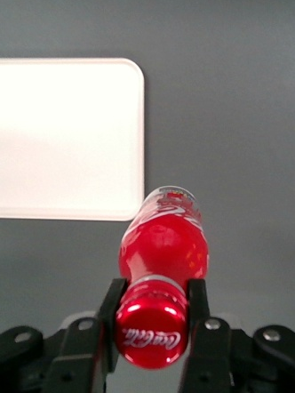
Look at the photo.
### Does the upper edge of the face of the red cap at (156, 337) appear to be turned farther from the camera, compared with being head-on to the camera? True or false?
false

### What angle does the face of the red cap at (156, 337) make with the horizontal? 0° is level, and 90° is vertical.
2 deg

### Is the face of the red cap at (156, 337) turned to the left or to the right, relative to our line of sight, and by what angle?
5 deg left

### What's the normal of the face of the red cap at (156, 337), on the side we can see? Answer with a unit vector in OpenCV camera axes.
(-0.11, 0.12, -0.99)

